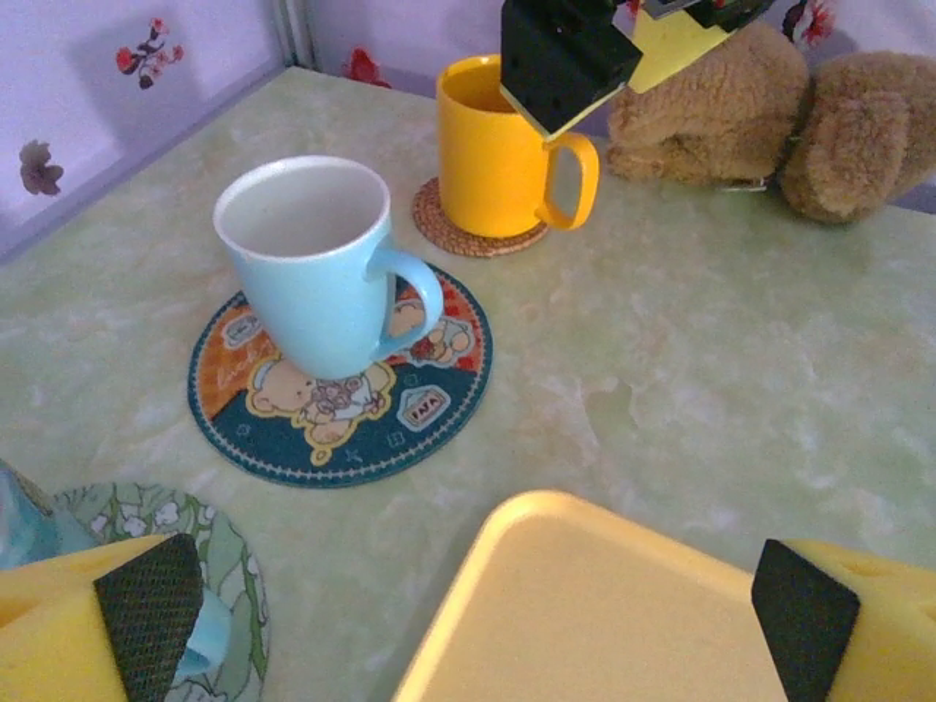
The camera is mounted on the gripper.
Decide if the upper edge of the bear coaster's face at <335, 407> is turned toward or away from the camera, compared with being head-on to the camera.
Away
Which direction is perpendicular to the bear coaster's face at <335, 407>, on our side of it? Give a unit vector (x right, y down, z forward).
[0.01, -0.64, -0.77]
